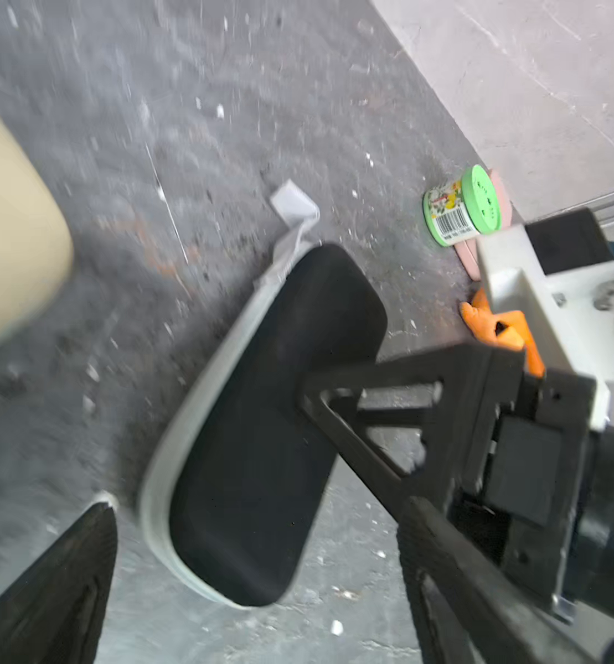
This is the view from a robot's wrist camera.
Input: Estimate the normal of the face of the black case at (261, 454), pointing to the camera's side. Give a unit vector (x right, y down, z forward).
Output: [0.70, -0.14, -0.70]
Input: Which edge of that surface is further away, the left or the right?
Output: the right edge
